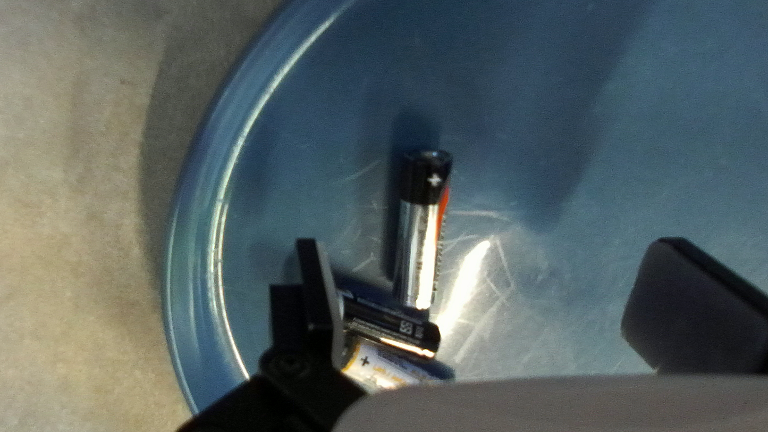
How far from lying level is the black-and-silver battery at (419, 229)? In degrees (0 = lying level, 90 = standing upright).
2°
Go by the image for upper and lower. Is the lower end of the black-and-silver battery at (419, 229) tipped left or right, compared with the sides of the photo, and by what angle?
4° left
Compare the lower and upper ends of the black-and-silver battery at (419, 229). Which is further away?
lower
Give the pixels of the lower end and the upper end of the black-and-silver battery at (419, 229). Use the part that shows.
(414, 308) and (425, 150)
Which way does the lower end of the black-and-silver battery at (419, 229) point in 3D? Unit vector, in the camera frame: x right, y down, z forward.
x=-0.03, y=0.94, z=0.34
